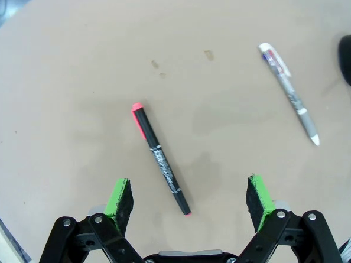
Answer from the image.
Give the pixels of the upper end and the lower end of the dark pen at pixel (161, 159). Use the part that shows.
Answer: (134, 103) and (189, 214)
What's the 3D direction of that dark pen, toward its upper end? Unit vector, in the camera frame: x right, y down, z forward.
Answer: [-0.42, -0.90, -0.11]
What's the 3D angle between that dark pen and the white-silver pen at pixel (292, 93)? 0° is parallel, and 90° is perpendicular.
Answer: 10°
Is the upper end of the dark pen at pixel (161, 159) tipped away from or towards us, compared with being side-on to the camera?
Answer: towards
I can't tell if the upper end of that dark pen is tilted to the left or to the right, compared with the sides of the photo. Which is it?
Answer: left
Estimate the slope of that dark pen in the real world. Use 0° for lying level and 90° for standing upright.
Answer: 1°
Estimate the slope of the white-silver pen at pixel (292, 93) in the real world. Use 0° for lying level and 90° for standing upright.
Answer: 1°
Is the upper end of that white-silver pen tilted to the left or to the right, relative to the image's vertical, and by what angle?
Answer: 29° left
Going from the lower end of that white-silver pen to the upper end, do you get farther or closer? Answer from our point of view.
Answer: closer
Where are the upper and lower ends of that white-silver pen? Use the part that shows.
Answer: (262, 43) and (317, 146)
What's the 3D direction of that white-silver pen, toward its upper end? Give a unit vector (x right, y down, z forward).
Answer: [-0.57, -0.82, -0.10]
